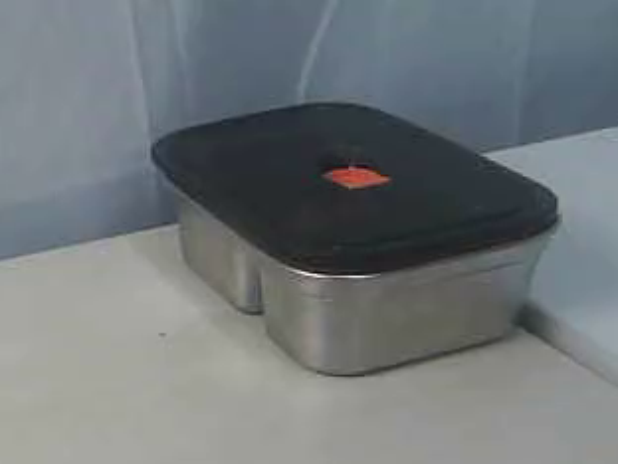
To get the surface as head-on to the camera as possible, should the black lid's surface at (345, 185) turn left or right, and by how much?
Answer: turn it 1° left
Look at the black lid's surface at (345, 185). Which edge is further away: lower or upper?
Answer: upper
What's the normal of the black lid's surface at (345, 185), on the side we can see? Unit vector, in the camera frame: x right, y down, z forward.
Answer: [0.00, -0.91, -0.41]
